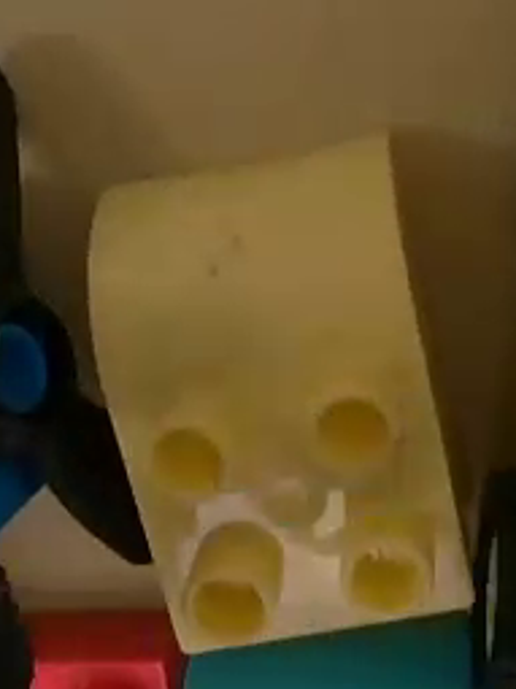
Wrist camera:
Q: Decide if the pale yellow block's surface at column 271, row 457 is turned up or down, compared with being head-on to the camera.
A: Down
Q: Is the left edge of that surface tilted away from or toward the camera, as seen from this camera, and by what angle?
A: Away by 7°
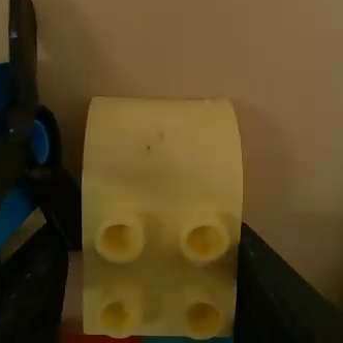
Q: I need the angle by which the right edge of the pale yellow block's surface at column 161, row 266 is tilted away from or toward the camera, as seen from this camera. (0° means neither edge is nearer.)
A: Away by 4°
